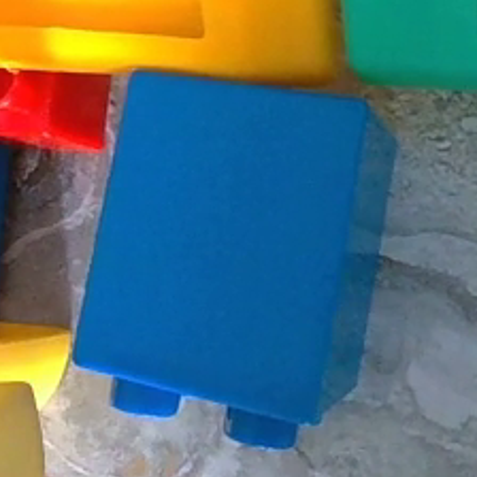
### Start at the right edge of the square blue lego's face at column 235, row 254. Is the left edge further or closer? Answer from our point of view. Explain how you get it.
Normal (right, down, forward): (-0.30, -0.03, -0.95)
Result: further

